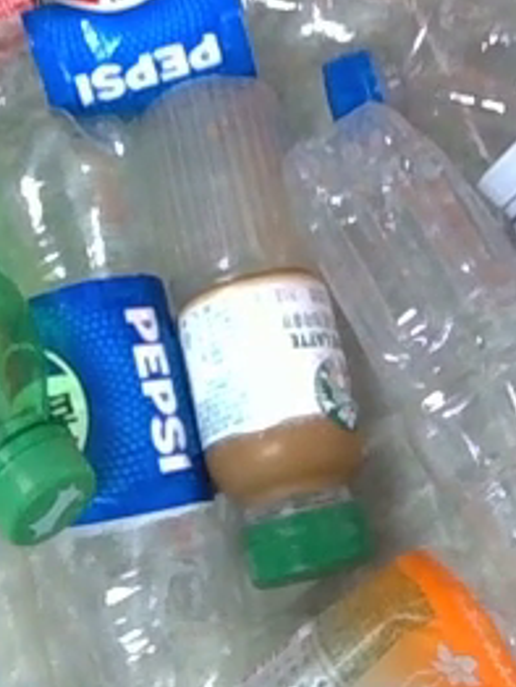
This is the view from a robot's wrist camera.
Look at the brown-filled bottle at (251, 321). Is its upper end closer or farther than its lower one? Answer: Farther.
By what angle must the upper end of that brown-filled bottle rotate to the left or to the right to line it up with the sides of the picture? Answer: Turn it to the right by 14 degrees.
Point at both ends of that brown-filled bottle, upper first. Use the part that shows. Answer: (192, 81) and (314, 578)
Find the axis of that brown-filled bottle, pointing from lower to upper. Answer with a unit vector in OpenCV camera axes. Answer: [-0.24, -0.95, 0.22]
